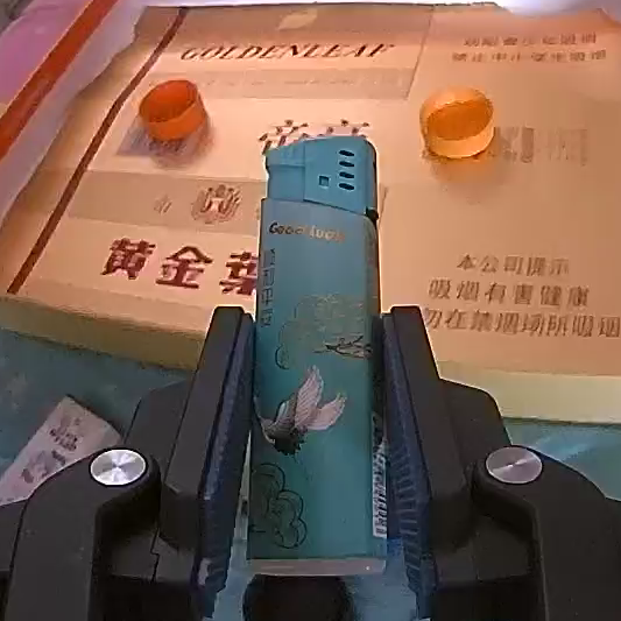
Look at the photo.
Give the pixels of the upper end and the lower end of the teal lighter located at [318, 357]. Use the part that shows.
[324, 135] and [312, 578]
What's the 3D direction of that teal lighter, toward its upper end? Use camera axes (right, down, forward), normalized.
[0.03, -0.91, 0.42]
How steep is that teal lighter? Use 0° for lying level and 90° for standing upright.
8°
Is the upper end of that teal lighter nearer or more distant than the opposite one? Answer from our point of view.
more distant
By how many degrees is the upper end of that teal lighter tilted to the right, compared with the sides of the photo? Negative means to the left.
2
